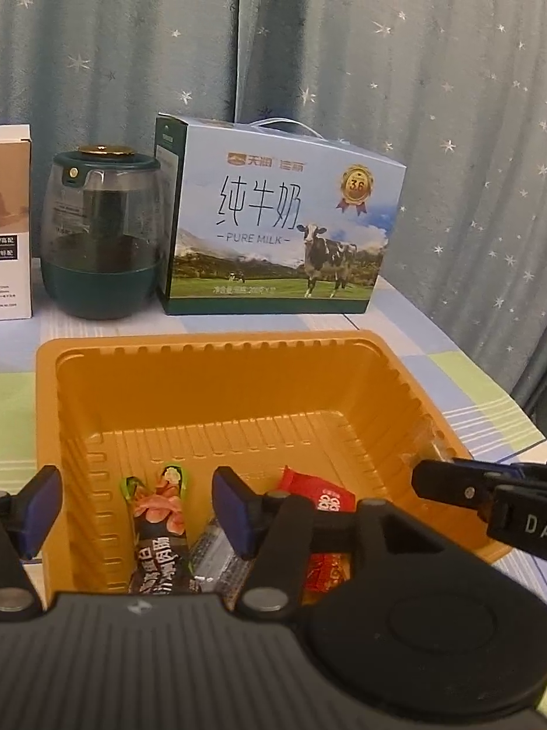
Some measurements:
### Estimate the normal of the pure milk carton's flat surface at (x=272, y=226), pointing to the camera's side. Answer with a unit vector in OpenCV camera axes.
[0.41, 0.57, -0.71]

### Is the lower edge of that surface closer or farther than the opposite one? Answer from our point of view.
Farther.

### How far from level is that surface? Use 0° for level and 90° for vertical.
88°.

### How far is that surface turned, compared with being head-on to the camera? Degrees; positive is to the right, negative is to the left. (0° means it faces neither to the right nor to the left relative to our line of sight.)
27

